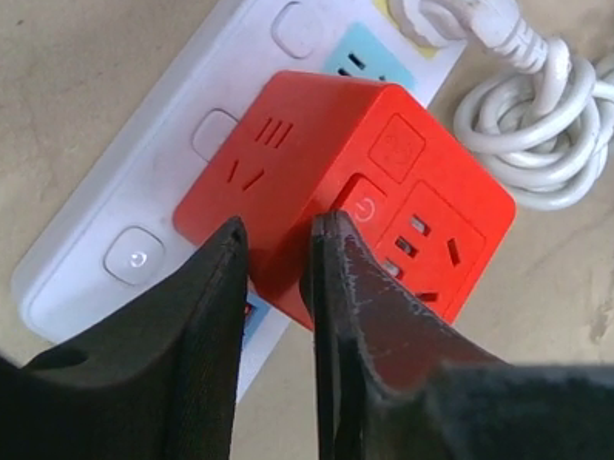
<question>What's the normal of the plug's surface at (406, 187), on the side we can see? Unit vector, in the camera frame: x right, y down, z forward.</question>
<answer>x=0.44, y=0.19, z=-0.88</answer>
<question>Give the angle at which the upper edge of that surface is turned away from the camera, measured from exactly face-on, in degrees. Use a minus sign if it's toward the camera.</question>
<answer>-9</answer>
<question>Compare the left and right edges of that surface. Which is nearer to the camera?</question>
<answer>Left.</answer>
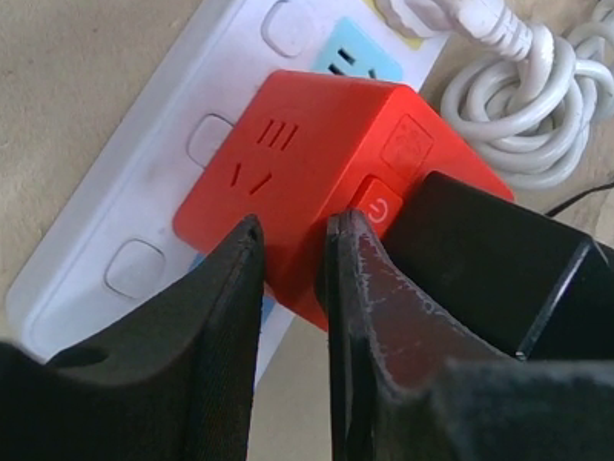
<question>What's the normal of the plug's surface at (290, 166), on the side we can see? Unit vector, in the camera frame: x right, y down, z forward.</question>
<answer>x=-0.68, y=-0.41, z=-0.61</answer>
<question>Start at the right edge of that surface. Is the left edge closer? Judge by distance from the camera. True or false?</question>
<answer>False.</answer>
